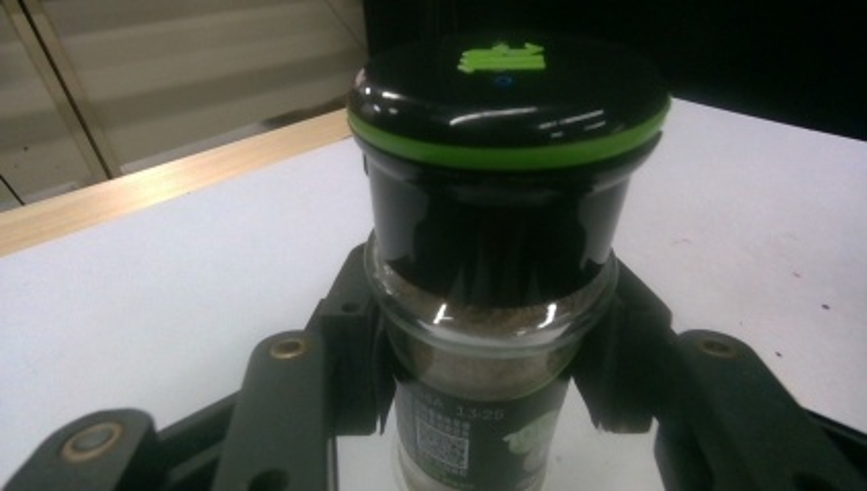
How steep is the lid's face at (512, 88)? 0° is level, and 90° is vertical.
3°
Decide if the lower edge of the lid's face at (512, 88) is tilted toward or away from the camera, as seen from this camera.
toward
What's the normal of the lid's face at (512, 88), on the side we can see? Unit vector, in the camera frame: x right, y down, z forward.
x=0.00, y=-0.75, z=-0.66
